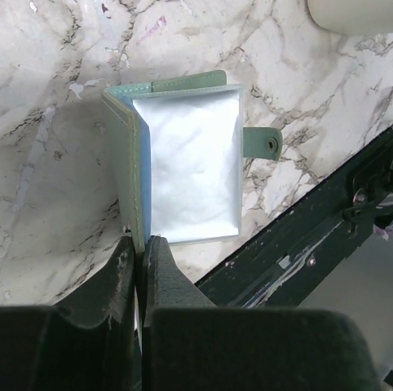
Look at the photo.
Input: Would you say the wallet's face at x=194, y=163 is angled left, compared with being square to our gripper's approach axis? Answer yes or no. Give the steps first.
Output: Normal (right, down, forward): (0.35, 0.31, -0.88)
Fingers: (-0.07, -0.76, 0.65)
Result: no
